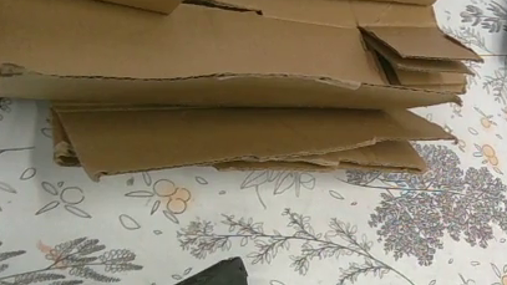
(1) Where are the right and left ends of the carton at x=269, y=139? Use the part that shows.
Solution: x=452, y=138 and x=53, y=141
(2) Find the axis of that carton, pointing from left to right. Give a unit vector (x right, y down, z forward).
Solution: [0.92, -0.02, 0.40]
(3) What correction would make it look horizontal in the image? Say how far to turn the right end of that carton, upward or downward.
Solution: 0 deg
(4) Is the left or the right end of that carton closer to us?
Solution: the left end
